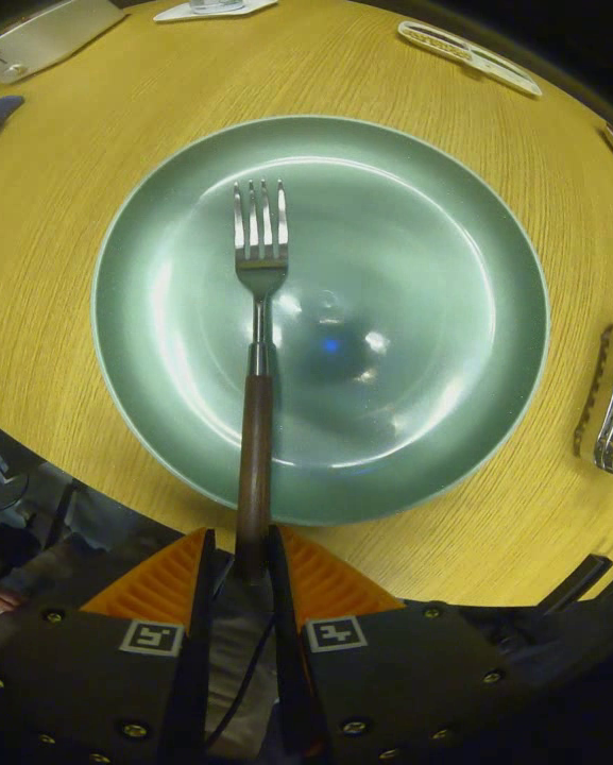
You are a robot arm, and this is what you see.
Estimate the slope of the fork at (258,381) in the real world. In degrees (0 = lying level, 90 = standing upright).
15°
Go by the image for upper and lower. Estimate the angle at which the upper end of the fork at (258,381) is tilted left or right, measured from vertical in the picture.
right by 2°
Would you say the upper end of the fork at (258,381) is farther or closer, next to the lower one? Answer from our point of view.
farther
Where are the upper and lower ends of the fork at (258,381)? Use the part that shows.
(261,180) and (248,581)
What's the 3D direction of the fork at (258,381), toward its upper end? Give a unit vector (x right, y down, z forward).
[0.01, -0.99, 0.17]
